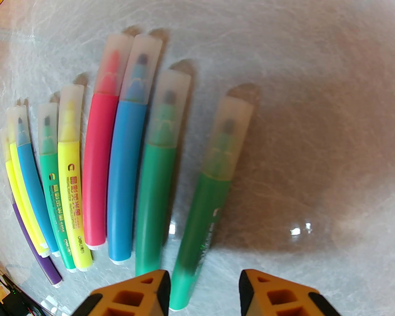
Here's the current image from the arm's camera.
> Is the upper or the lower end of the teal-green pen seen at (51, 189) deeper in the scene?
lower
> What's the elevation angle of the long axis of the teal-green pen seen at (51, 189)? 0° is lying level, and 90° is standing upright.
3 degrees
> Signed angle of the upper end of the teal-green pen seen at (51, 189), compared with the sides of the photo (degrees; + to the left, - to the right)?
8
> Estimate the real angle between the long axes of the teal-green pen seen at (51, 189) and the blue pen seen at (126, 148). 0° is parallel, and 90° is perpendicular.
10 degrees
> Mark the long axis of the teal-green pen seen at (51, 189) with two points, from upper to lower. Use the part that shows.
(48, 103) and (72, 272)
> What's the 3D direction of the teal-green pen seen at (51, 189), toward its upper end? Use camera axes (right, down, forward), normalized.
(-0.01, -1.00, -0.10)
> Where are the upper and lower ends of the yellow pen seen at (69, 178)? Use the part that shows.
(73, 84) and (84, 271)
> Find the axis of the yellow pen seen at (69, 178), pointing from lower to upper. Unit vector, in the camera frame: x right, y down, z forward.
(0.06, -0.99, -0.09)
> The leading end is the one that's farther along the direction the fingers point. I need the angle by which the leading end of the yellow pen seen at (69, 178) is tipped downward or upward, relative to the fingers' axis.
71 degrees up
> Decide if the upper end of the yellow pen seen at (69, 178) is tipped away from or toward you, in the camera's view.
toward
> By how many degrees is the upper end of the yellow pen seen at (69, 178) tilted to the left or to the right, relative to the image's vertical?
3 degrees left
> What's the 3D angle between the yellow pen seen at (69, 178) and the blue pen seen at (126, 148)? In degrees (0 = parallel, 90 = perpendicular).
7 degrees
